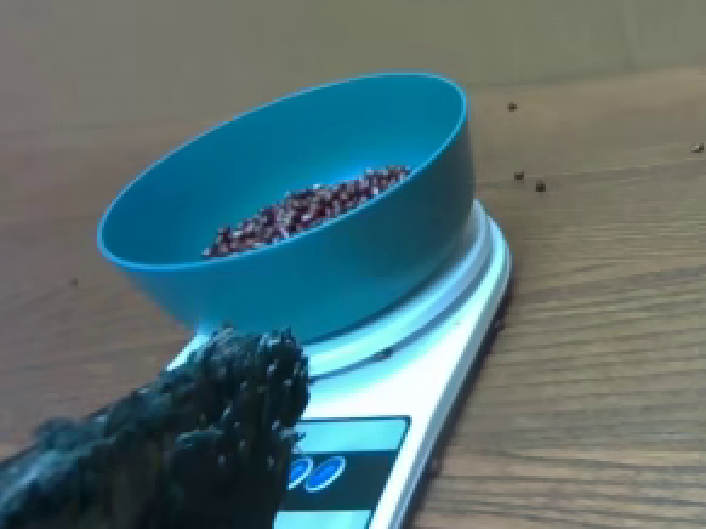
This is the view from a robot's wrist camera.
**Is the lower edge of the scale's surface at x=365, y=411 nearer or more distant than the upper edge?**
Nearer

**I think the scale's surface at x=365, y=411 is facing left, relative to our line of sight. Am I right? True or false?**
True

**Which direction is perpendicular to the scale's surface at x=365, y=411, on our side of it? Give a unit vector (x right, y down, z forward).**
[-0.36, -0.74, -0.57]

